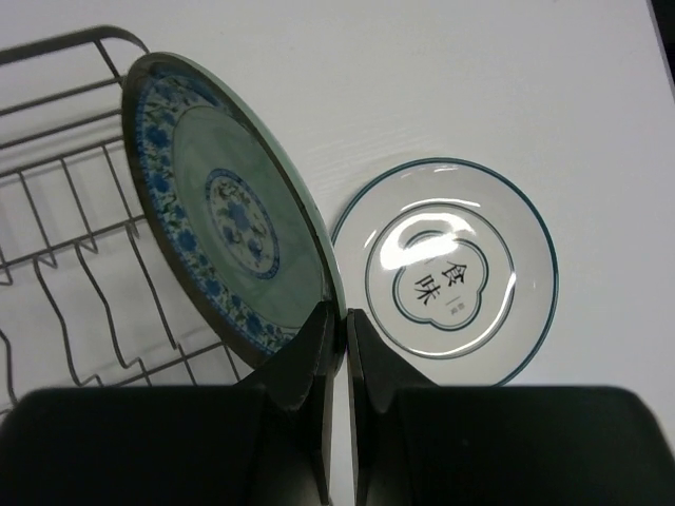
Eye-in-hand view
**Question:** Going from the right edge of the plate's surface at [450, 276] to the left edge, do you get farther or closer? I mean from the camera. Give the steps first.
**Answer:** Normal (right, down, forward): [0.12, -0.06, -0.99]
Result: Closer

